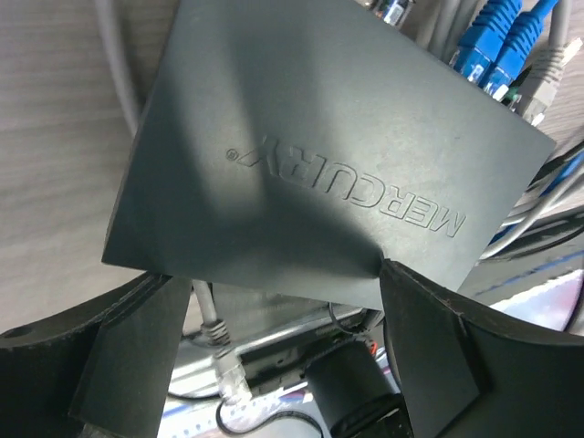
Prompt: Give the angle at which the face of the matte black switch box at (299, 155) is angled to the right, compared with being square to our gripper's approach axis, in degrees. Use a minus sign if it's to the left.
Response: 18

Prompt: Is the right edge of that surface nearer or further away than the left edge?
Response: further away

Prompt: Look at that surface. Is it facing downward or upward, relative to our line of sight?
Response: down

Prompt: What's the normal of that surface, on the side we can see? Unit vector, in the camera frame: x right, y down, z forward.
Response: (0.30, 0.43, -0.85)

